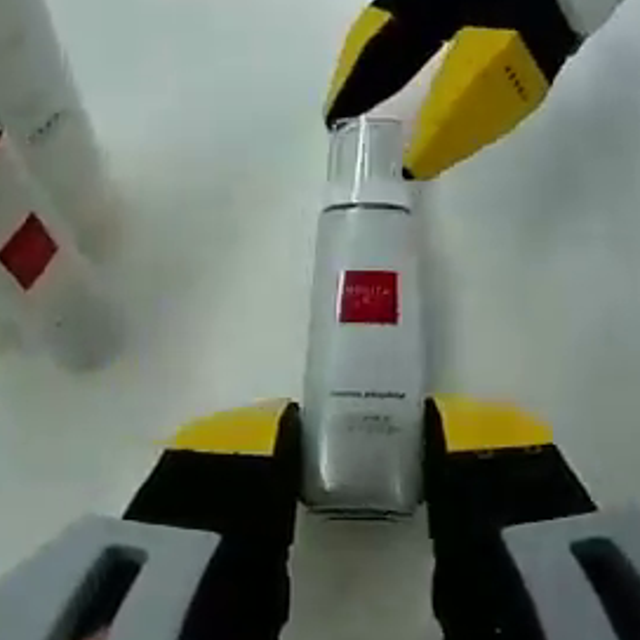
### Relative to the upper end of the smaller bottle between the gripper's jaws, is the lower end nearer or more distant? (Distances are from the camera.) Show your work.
Ends: lower 365,515; upper 361,118
Axis, upper to lower (right, down, forward): (-0.04, 0.90, -0.44)
Result: nearer

